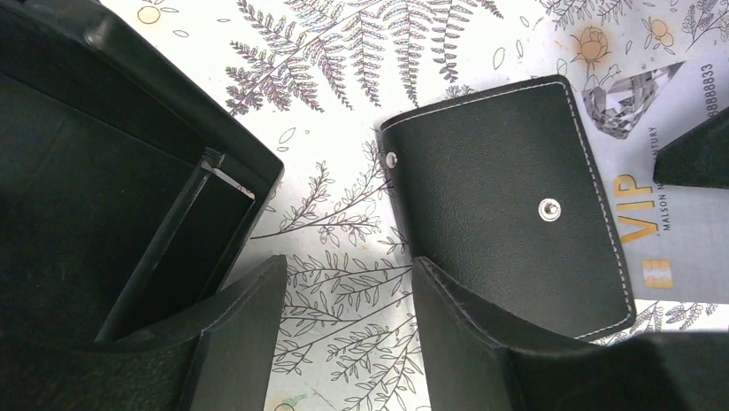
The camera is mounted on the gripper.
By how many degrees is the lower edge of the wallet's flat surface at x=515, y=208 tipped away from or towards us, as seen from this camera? towards us by 8 degrees
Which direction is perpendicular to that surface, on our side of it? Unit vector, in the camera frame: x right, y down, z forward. (0.03, -0.14, -0.99)
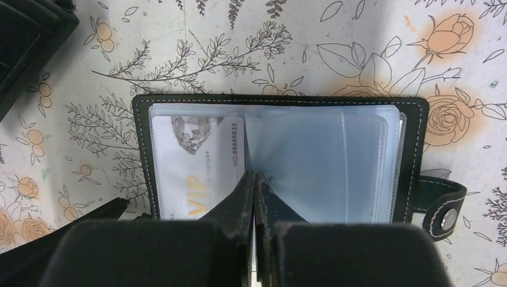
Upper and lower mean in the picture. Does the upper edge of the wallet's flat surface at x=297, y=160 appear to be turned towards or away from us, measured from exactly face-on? towards us
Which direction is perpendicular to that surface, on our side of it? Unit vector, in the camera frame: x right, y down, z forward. (-0.19, 0.23, -0.95)
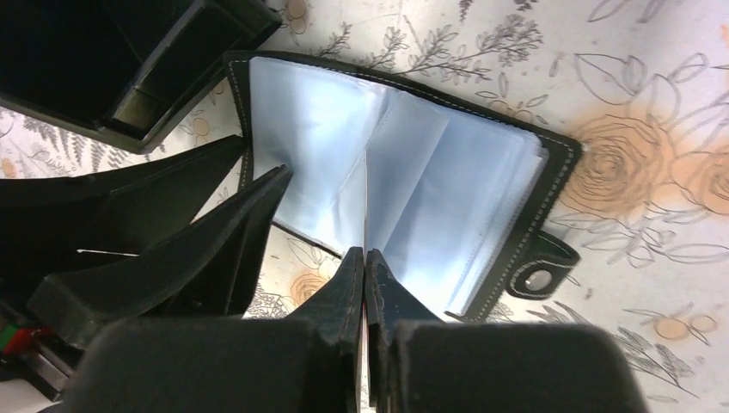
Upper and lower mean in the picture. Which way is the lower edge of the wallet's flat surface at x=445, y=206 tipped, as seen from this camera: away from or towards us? away from us
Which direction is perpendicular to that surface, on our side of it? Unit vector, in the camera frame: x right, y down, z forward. (-0.40, 0.34, -0.85)
